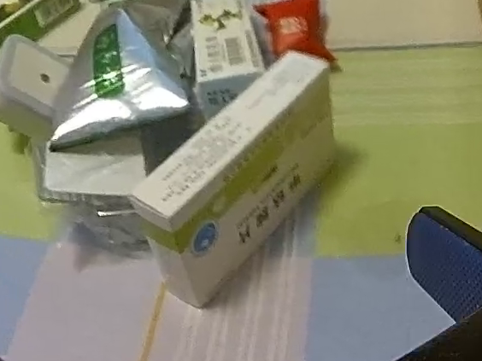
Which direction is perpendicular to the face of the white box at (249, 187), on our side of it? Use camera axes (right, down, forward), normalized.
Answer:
x=0.77, y=0.36, z=-0.53
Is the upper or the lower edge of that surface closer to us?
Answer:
The upper edge.
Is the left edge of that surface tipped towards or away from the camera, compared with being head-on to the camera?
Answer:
Towards the camera.
